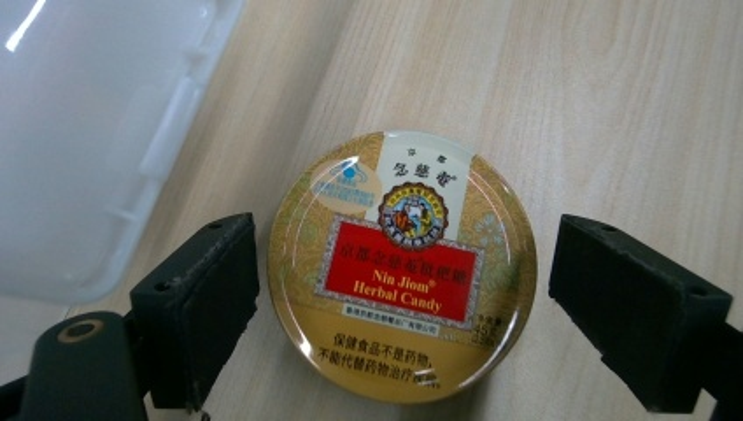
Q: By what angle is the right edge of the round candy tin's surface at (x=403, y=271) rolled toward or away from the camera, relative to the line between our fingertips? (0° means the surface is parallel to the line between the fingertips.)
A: 2° away.
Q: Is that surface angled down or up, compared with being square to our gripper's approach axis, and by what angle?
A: 29° up.
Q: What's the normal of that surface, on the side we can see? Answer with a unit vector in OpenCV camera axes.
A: [0.04, -0.19, -0.98]
